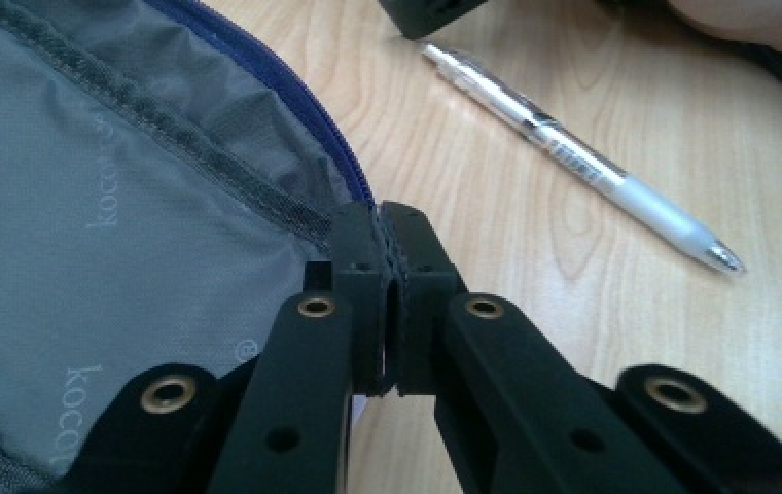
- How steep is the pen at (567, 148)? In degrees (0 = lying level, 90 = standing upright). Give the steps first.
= Ends: right (740, 275); left (422, 43)
Axis, left to right (right, down, forward): x=0.76, y=0.64, z=-0.10
Up: x=0.23, y=-0.41, z=-0.89
Result: 0 degrees
